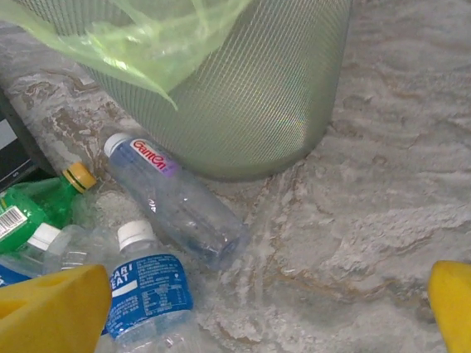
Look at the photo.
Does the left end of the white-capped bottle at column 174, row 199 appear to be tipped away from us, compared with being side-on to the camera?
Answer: yep
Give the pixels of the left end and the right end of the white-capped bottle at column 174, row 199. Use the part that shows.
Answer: column 109, row 137 and column 236, row 257
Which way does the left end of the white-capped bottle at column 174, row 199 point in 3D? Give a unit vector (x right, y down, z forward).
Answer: x=-0.72, y=-0.60, z=0.36
